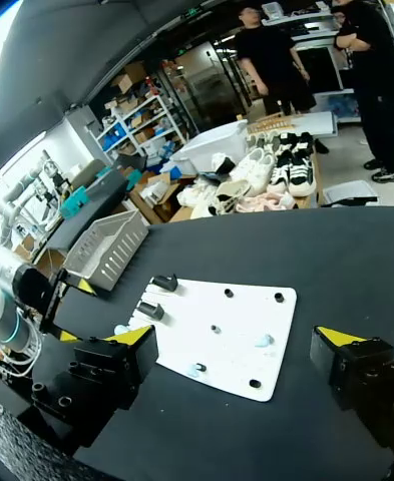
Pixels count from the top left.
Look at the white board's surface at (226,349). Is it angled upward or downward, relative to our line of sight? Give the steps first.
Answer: Normal (right, down, forward): [-0.49, -0.66, -0.56]
Result: Upward.
